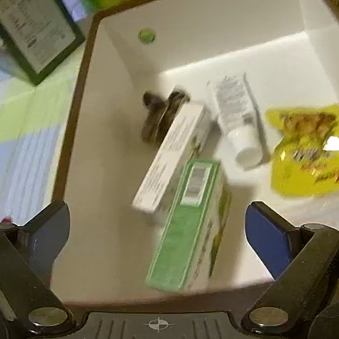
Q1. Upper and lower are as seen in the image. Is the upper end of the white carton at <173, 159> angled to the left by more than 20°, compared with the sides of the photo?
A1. No

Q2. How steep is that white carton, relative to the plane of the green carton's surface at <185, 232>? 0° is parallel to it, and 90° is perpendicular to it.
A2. 3°

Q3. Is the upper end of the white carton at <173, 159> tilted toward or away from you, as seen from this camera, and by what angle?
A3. 29° away from me

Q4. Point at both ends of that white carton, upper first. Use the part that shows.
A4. <203, 104> and <142, 213>

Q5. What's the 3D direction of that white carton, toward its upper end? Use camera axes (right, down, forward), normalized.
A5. (0.43, -0.78, 0.45)

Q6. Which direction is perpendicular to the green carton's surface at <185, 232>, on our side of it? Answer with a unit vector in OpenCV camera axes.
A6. (-0.31, -0.55, -0.78)

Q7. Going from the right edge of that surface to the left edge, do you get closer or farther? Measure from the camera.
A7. Farther

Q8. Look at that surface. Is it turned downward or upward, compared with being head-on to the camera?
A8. Upward

